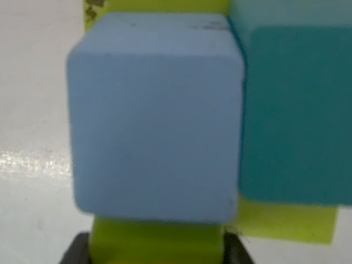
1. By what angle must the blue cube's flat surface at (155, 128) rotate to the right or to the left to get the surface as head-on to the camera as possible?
turn it 6° to the right
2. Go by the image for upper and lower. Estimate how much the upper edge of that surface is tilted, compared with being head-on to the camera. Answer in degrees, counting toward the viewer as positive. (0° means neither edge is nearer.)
27
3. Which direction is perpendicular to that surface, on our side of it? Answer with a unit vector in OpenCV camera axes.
(-0.04, 0.46, -0.89)
